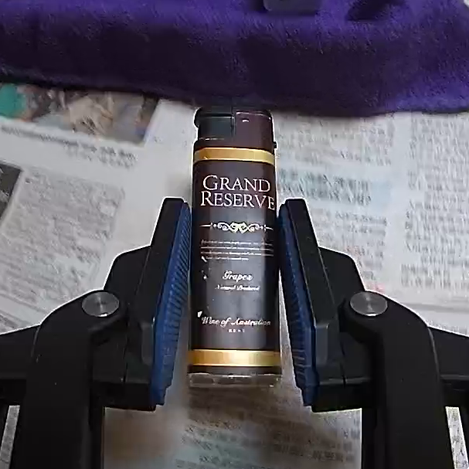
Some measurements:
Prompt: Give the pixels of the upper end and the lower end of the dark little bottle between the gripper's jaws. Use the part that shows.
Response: 232,107 and 236,384

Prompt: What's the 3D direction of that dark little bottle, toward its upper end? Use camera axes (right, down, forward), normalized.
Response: (-0.01, -0.96, 0.29)

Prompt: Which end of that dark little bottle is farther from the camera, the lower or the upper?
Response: upper

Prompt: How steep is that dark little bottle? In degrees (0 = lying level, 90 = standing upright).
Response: 4 degrees

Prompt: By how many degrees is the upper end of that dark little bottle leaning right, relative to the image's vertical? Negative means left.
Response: -1

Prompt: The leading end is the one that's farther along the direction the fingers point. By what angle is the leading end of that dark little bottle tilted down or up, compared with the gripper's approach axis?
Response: 41 degrees up

